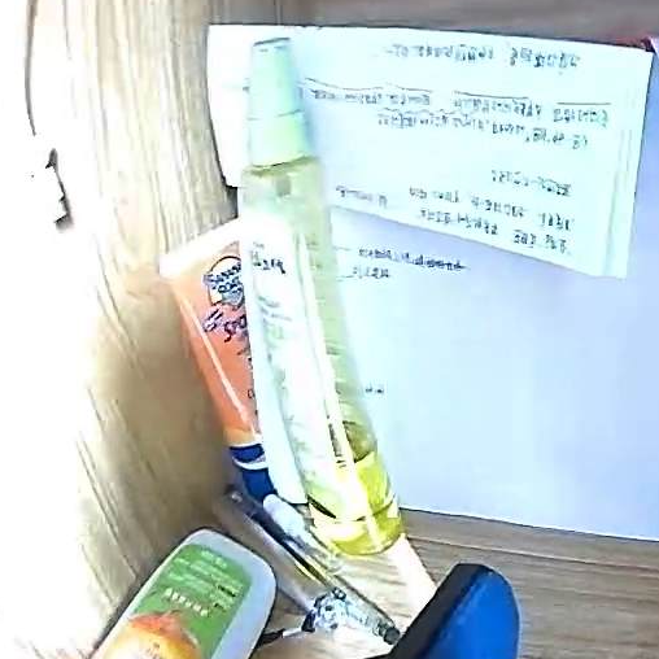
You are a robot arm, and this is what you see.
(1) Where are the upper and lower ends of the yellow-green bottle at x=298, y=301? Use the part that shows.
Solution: x=270, y=39 and x=363, y=556
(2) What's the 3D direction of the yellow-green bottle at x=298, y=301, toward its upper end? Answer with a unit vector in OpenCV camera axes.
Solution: [-0.19, -0.91, -0.38]
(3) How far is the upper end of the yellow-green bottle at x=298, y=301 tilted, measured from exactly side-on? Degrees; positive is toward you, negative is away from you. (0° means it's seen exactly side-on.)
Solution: 22
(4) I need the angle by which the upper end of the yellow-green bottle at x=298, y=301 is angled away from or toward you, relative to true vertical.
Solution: 1° away from me.
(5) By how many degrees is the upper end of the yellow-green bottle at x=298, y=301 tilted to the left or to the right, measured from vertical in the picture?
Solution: 10° to the left.
